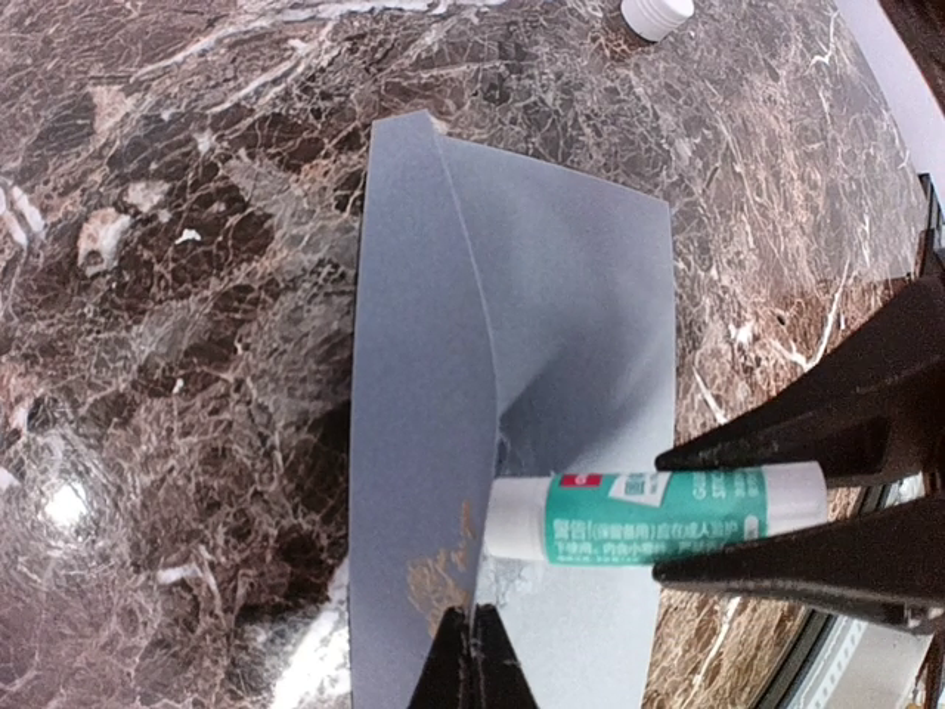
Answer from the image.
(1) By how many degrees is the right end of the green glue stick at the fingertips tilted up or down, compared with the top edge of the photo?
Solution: Up by 4 degrees
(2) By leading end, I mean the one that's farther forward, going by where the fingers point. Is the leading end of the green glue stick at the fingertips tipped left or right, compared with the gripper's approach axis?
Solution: Left
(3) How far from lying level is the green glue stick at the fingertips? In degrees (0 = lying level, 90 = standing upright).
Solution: 50 degrees
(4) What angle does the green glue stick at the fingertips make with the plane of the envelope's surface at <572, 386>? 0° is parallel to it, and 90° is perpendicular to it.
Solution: 50 degrees
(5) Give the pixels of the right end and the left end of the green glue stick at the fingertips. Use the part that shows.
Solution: <826, 497> and <484, 522>
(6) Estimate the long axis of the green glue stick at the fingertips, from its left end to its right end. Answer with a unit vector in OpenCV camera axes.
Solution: (0.90, -0.14, -0.41)
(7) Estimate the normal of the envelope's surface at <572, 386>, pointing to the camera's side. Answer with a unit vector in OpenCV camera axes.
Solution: (0.43, -0.05, -0.90)
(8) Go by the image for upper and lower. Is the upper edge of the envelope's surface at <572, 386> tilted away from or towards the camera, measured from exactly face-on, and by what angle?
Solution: 0 degrees
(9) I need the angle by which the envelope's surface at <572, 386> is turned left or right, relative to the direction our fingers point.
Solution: Right by 28 degrees
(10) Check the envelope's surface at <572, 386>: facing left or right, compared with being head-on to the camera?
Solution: Right
